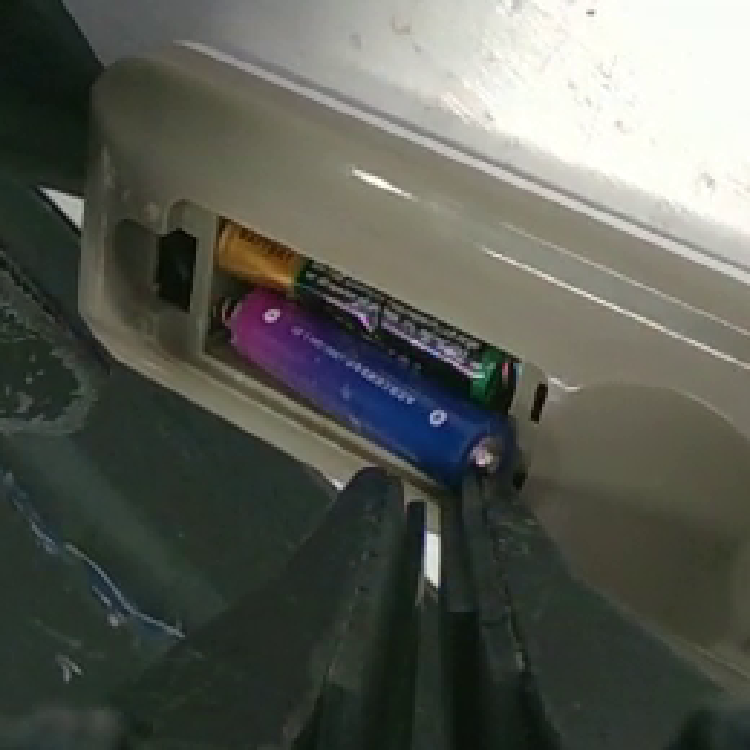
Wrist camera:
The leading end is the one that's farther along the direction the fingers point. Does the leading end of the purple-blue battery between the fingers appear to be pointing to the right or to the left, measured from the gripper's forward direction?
Left
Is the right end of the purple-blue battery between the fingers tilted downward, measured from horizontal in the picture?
Yes
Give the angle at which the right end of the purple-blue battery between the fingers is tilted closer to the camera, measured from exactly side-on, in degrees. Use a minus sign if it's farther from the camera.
29
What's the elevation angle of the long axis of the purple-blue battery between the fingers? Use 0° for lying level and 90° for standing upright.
6°
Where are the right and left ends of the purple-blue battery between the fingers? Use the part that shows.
x=501, y=466 and x=228, y=307
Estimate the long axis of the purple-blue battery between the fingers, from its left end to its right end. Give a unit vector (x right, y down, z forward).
[0.76, 0.44, -0.48]
